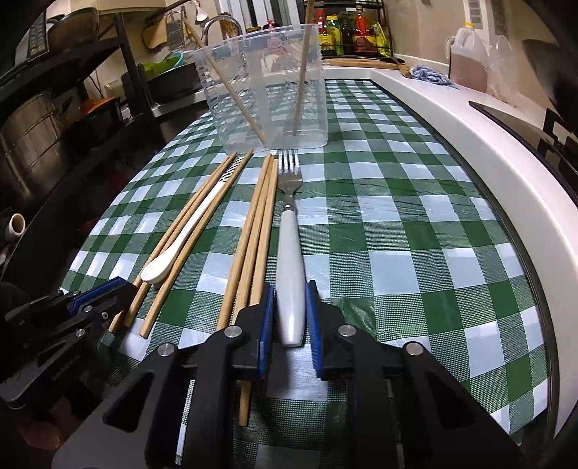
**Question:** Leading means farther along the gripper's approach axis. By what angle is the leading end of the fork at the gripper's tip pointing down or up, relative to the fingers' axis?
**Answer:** 31° up.

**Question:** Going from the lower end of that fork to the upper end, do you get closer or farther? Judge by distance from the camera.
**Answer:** Farther.

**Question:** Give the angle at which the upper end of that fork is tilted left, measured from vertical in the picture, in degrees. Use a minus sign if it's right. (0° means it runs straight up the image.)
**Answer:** 0

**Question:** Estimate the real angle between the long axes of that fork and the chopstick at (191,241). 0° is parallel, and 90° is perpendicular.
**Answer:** 14°.

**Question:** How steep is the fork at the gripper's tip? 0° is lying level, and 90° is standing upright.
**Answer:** 3°.

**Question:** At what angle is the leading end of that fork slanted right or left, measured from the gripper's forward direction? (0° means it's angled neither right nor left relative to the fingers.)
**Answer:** 0°.

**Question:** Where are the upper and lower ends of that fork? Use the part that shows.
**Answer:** (289,149) and (289,346)

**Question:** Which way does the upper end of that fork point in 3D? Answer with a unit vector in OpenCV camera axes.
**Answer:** x=0.00, y=-0.71, z=0.70

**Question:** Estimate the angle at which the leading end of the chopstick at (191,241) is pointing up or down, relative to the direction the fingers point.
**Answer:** 35° up.

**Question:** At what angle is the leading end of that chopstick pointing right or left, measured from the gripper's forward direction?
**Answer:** 16° right.

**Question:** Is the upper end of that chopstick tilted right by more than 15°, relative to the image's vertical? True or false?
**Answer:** True.

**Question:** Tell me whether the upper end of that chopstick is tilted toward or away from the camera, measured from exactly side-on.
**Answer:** Away.

